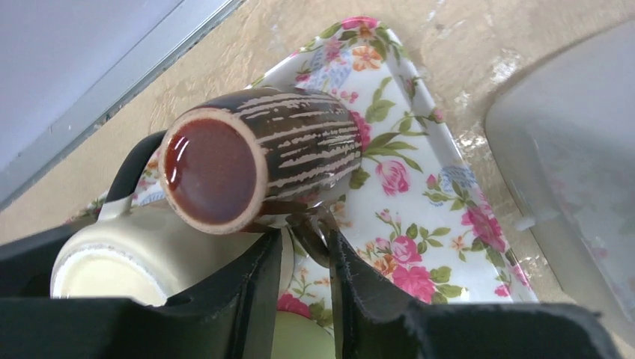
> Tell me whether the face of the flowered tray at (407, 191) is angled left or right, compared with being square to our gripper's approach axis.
left
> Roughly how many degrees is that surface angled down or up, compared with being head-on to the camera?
13 degrees down
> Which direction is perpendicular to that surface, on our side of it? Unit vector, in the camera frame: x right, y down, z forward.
x=-0.31, y=0.18, z=-0.93
